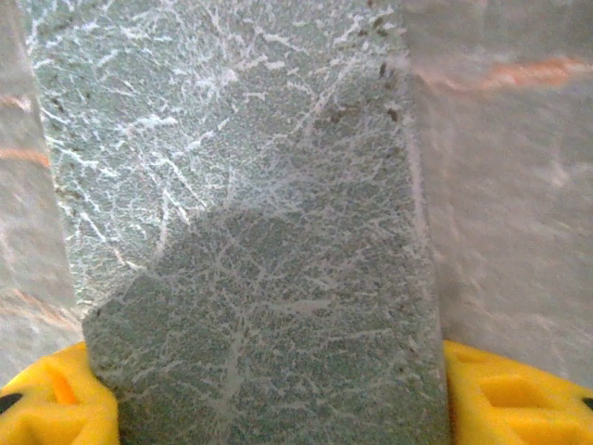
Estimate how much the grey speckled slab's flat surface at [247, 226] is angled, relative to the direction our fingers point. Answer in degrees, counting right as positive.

-2

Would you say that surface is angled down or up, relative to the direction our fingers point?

up

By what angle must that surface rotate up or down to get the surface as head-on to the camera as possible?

turn it up by 7 deg

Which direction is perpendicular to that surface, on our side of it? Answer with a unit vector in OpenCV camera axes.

(-0.05, 0.12, -0.99)

